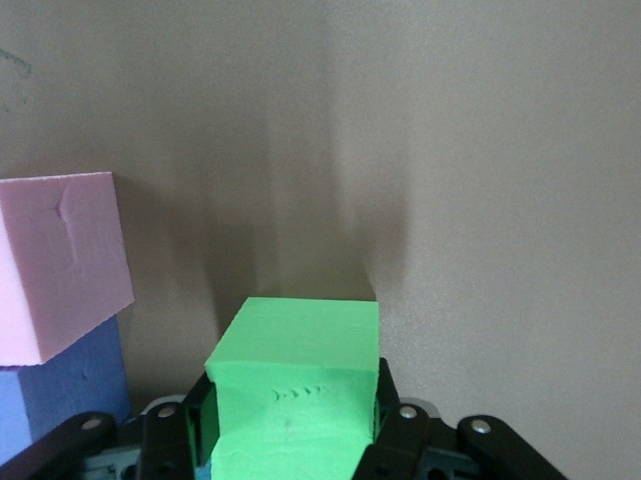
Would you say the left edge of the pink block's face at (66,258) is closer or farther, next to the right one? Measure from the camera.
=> Closer.
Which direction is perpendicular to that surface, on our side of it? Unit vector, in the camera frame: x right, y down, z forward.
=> (1.00, -0.05, -0.08)
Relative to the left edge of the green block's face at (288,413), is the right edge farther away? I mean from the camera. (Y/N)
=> N
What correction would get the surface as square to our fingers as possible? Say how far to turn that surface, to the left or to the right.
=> Turn it 5° right.
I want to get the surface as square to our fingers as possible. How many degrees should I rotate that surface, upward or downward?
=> Turn it 5° up.
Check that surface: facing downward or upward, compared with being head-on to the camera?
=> Down.
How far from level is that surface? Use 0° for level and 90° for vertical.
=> 4°.
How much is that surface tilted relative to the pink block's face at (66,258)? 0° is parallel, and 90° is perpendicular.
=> 89°.
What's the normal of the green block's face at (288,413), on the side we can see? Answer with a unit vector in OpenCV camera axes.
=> (-0.09, 0.17, -0.98)
